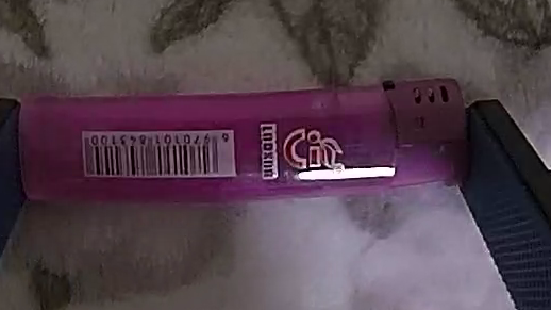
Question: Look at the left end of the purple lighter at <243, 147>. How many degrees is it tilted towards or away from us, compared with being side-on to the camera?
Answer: 1 deg towards us.

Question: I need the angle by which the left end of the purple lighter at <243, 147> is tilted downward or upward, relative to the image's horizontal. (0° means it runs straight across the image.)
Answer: 2 deg downward.

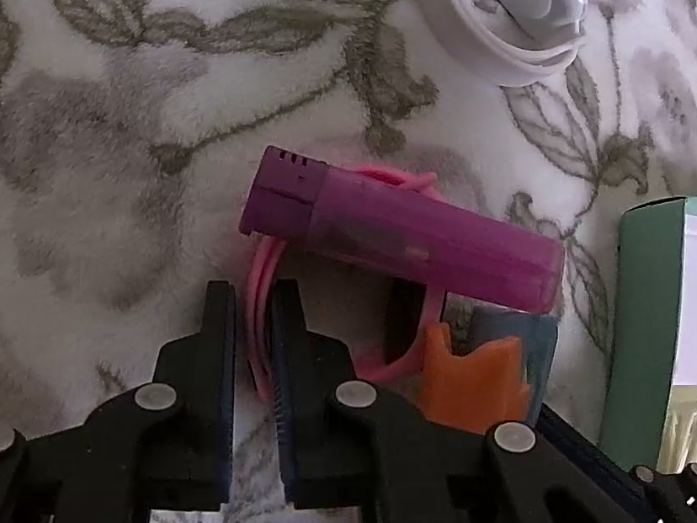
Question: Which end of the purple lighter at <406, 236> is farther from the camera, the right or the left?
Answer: The right end.

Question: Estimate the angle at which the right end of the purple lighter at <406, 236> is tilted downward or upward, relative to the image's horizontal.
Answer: 18 deg downward.

